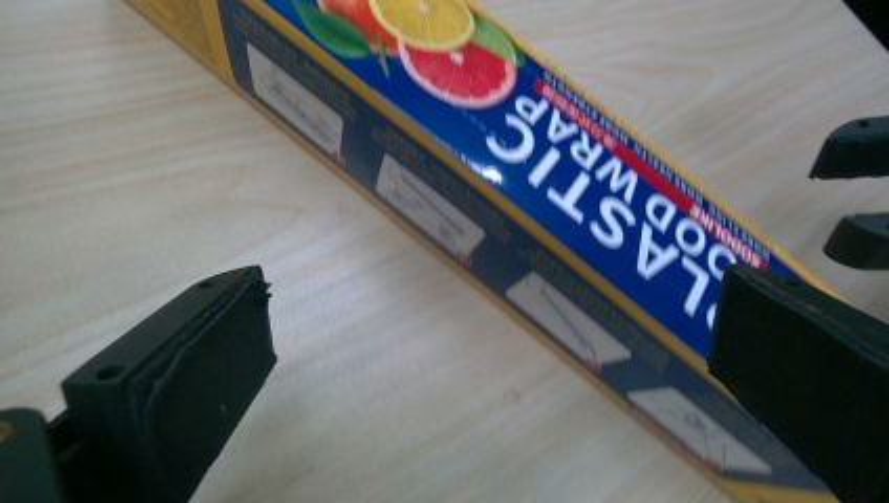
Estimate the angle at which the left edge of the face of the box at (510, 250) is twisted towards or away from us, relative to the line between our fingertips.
34° away from us.
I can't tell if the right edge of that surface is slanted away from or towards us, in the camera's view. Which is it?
Towards us.
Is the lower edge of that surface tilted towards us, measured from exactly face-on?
No.
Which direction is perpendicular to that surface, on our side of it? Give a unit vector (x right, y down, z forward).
[-0.56, 0.68, -0.48]
